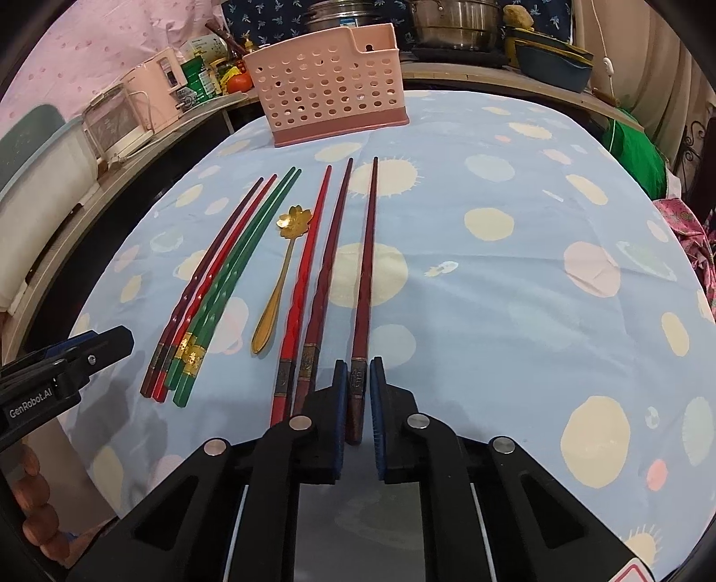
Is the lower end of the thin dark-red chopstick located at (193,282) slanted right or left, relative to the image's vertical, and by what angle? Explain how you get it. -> Ends: lower (144,396); upper (262,177)
Result: 28 deg left
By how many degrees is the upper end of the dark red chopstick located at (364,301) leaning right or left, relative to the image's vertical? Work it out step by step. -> Ends: upper (375,157); lower (352,444)
Result: 5 deg right
